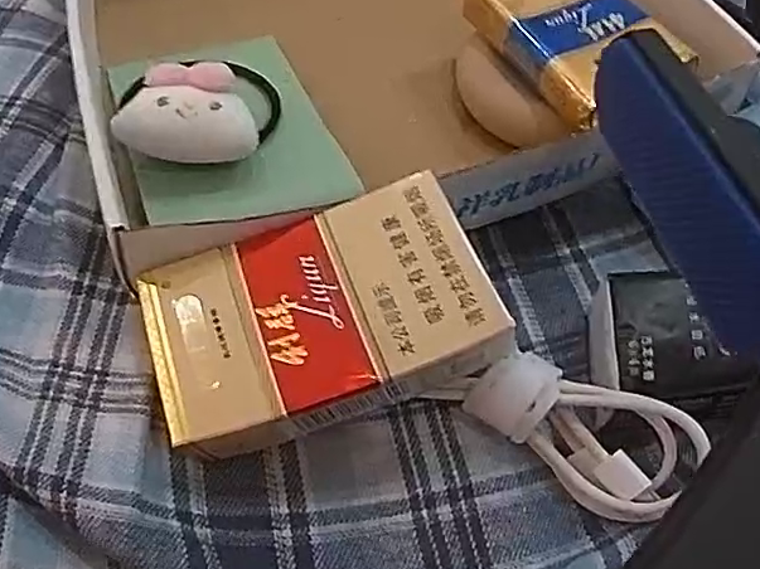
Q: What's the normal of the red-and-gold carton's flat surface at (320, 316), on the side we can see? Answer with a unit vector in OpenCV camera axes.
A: x=-0.14, y=-0.40, z=-0.91
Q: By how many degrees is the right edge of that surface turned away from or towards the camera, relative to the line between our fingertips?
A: towards by 15 degrees
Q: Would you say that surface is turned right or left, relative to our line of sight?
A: left
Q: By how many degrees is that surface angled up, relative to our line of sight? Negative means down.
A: 22
